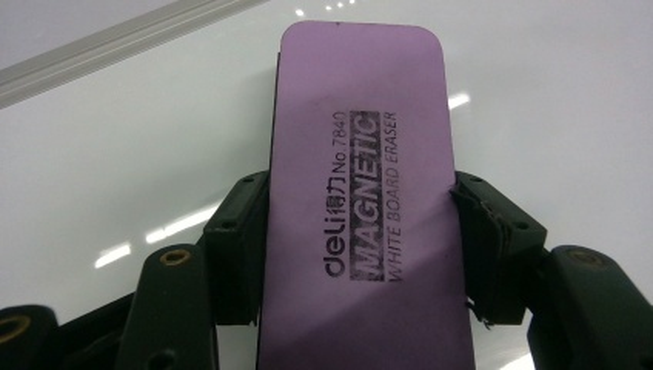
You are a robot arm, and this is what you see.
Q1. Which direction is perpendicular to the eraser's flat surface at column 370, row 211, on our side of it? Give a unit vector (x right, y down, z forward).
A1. (0.03, -0.30, -0.95)

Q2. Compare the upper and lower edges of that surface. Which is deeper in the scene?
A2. Upper.

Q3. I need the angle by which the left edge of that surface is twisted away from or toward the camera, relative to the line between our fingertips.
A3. 2° toward.

